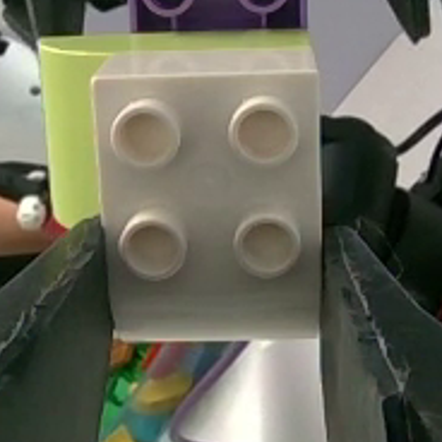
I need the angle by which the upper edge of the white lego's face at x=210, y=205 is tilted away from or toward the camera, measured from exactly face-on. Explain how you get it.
Normal (right, down, forward): [-0.05, 0.32, -0.95]
Result: toward the camera by 18°

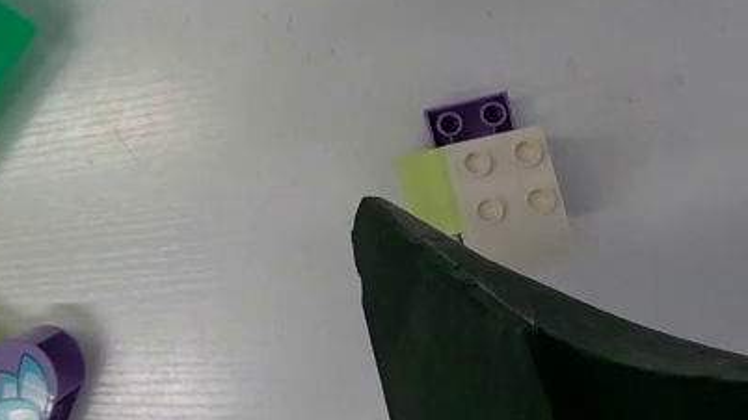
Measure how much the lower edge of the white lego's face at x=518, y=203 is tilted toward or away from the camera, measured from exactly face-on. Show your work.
Normal (right, down, forward): [-0.23, 0.12, -0.97]
Result: away from the camera by 6°

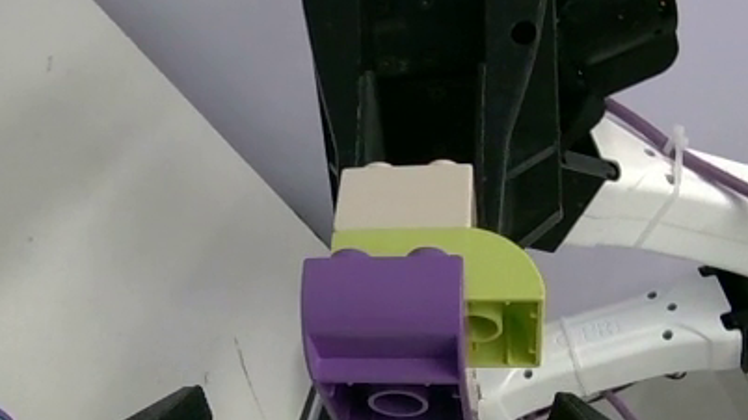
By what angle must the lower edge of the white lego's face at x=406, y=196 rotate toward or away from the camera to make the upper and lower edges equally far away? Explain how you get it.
Normal (right, down, forward): [-0.12, -0.66, -0.74]
Result: turn it away from the camera by 43°

